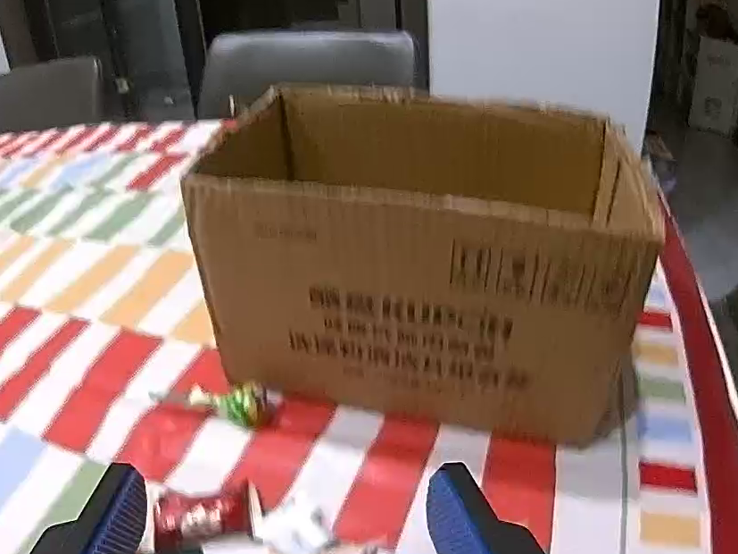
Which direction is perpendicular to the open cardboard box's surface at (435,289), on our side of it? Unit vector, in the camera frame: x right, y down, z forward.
(-0.25, 0.60, -0.76)
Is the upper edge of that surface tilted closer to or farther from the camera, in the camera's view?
closer to the camera
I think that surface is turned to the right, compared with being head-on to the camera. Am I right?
no
